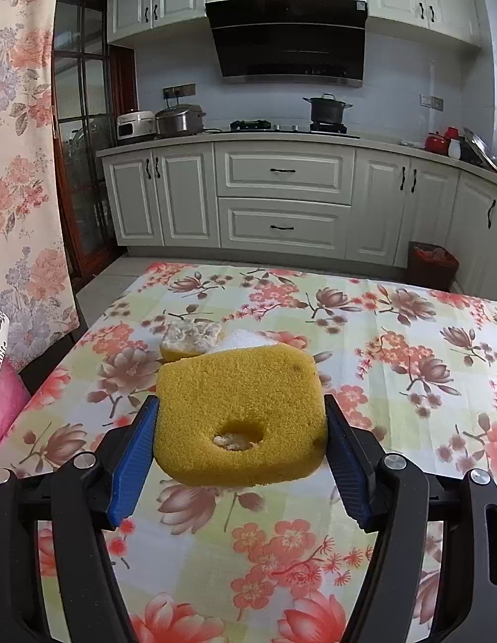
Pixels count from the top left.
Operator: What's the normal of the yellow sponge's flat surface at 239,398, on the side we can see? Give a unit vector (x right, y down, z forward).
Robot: (-0.06, -0.65, -0.76)
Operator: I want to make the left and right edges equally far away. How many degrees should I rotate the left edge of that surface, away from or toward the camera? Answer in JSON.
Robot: {"turn": "toward", "degrees": 5}
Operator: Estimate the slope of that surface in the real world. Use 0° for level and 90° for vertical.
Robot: 12°
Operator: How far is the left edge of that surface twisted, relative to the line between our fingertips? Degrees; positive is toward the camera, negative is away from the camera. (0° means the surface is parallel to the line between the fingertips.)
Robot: -5
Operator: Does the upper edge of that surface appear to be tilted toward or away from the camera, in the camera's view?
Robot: Away
